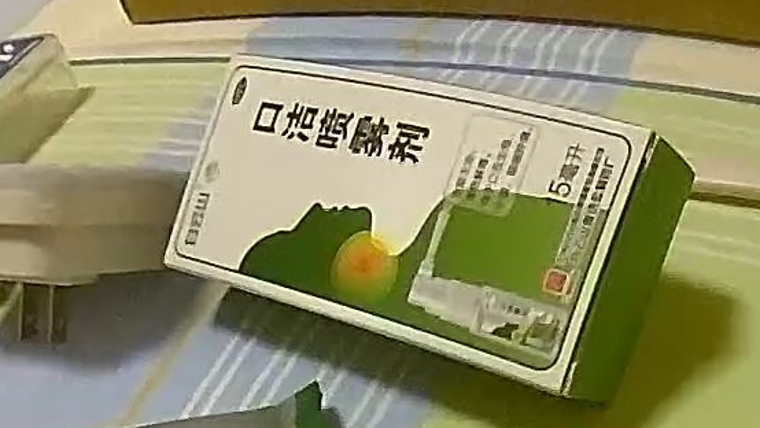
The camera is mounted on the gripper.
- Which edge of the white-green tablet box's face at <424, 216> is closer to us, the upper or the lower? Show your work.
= Normal (right, down, forward): x=-0.42, y=-0.29, z=-0.86
Result: The lower edge.
